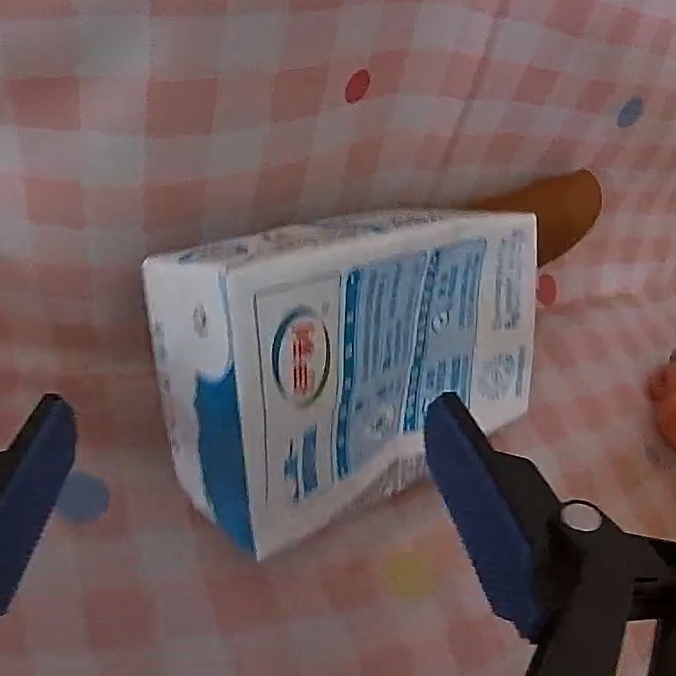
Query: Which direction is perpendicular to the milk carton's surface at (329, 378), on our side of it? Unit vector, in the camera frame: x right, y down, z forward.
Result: (0.71, 0.27, -0.65)
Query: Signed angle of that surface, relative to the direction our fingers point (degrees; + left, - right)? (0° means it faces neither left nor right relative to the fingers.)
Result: -36
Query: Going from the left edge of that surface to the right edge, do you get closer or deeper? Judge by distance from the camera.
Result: deeper
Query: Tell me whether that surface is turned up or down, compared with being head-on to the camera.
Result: down
